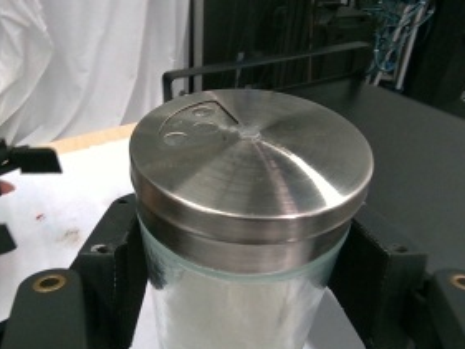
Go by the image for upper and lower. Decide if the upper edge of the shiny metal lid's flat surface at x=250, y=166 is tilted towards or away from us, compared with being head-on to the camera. Away.
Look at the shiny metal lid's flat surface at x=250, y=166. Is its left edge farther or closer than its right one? Closer.
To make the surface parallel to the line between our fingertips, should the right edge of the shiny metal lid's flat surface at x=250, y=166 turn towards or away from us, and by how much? Turn it towards us by 1 deg.
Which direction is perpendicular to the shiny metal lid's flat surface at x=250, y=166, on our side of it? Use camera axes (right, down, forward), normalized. [0.09, -0.76, -0.65]
